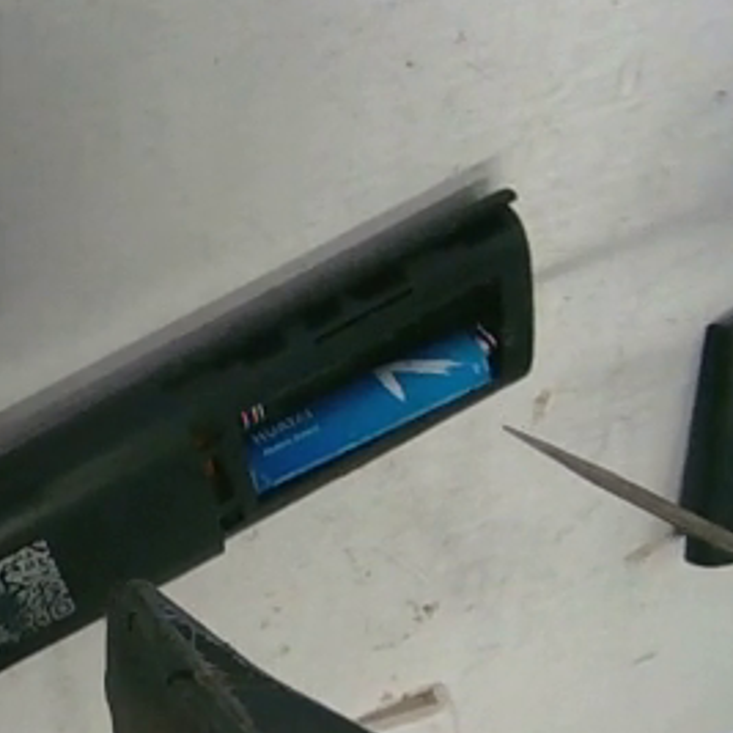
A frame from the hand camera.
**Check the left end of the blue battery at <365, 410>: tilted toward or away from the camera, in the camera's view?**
toward the camera

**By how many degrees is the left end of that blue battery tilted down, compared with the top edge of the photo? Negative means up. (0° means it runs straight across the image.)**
27

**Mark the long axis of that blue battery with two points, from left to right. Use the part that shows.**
<246, 470> and <492, 346>

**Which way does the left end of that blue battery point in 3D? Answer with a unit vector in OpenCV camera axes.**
x=-0.85, y=0.45, z=-0.27

